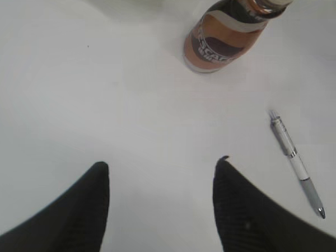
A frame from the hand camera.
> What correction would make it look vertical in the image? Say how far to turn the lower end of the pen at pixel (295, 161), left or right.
turn it 26° left
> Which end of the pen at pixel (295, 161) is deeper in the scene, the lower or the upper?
the lower end
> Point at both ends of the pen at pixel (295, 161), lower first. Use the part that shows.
(323, 218) and (270, 110)
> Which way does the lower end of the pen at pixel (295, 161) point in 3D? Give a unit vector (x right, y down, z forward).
[0.44, 0.89, 0.08]
